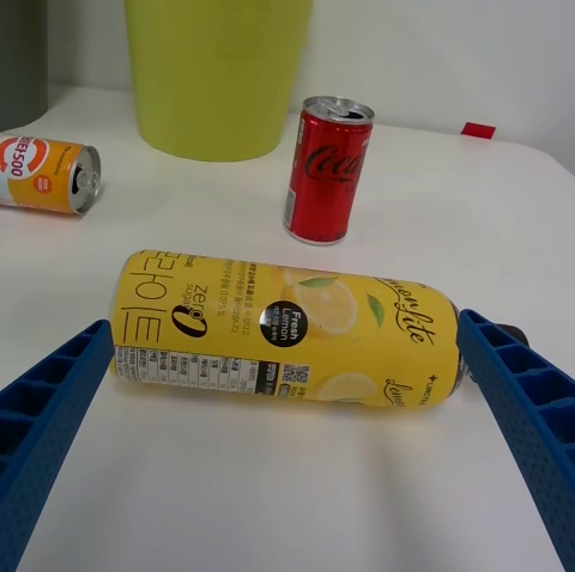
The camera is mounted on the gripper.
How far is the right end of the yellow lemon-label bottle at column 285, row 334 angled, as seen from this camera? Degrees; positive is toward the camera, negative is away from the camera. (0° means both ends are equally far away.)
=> -6
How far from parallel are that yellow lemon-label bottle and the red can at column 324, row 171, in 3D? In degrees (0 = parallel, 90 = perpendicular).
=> 90°
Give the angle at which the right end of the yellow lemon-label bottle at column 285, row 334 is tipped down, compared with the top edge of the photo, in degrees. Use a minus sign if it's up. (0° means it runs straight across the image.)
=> 7
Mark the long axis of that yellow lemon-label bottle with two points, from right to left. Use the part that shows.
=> column 463, row 354 and column 111, row 313
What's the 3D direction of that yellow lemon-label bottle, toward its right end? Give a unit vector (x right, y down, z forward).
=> [0.99, 0.12, 0.08]
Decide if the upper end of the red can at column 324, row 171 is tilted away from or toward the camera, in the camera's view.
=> Toward
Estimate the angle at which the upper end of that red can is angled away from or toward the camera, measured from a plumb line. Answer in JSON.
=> {"direction": "toward", "degrees": 1}
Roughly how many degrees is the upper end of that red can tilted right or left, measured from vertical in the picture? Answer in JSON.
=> {"direction": "right", "degrees": 11}
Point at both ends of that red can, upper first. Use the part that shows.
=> column 339, row 98 and column 310, row 243
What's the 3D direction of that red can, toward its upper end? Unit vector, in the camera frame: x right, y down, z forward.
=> [0.14, -0.74, -0.65]
